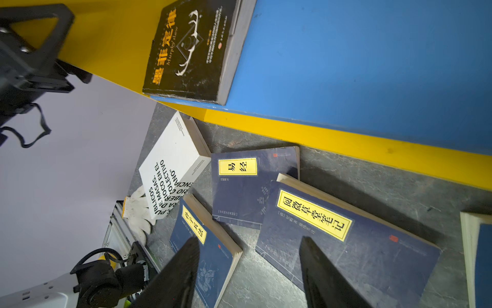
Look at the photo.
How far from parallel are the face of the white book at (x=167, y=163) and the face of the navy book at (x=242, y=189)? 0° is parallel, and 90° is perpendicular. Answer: 1 deg
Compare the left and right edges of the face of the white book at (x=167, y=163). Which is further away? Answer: the left edge
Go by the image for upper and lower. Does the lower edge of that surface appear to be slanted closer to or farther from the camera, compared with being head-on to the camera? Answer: closer to the camera
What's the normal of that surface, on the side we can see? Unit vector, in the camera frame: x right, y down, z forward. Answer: [-0.57, -0.14, -0.81]
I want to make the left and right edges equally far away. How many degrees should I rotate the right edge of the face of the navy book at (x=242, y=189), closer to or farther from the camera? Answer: turn it 36 deg farther from the camera
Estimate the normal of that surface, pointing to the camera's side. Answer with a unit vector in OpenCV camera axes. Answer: [-0.56, -0.12, -0.82]
